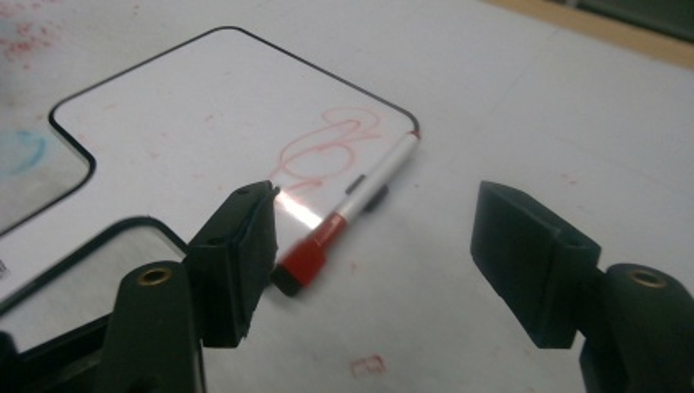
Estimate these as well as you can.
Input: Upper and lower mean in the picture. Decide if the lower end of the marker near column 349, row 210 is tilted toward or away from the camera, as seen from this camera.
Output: Toward.
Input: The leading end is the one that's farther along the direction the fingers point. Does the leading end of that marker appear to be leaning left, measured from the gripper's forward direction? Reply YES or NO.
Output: NO
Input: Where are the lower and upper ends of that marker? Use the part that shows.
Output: column 279, row 289 and column 418, row 132
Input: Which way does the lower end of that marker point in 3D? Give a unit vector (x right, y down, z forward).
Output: x=-0.57, y=0.62, z=-0.54
